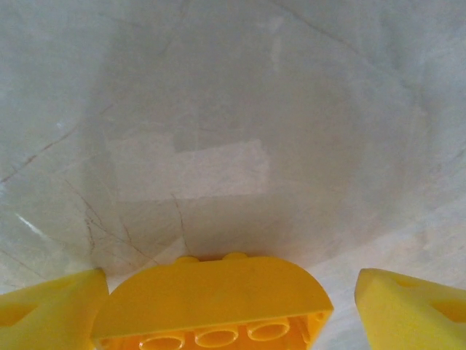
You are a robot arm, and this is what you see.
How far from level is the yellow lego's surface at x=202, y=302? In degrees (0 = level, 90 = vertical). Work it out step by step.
Normal (right, down, forward): [0.02, -0.80, -0.59]
Up: [0.15, 0.63, -0.76]
Result: 87°

